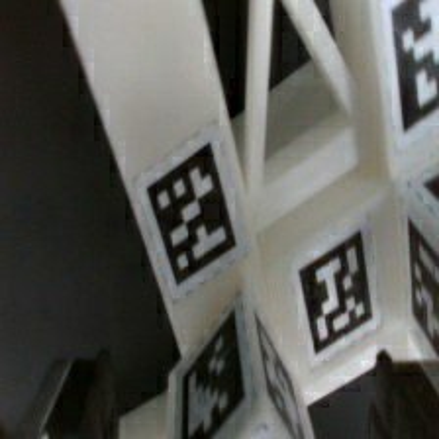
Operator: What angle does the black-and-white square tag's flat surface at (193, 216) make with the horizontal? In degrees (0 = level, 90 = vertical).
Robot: 0°
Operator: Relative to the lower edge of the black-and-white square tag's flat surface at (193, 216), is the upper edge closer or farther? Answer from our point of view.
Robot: Closer
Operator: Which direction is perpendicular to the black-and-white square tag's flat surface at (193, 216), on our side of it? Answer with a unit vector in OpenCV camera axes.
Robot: [0.06, 0.41, -0.91]
